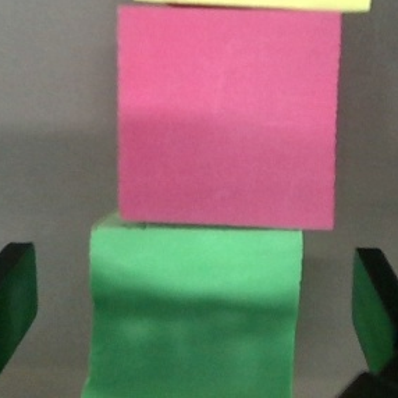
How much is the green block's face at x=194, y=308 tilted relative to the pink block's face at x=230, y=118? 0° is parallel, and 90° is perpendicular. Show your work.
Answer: Normal (right, down, forward): [-0.09, 0.31, -0.95]
Other normal: [-0.13, 0.35, -0.93]
Result: 3°
